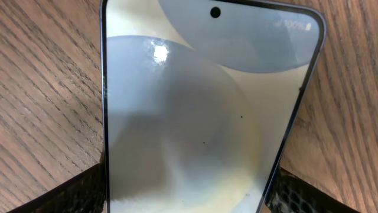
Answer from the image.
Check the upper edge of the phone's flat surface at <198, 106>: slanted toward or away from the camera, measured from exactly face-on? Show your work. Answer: Normal (right, down, forward): (-0.04, 0.34, -0.94)
Result: Toward.
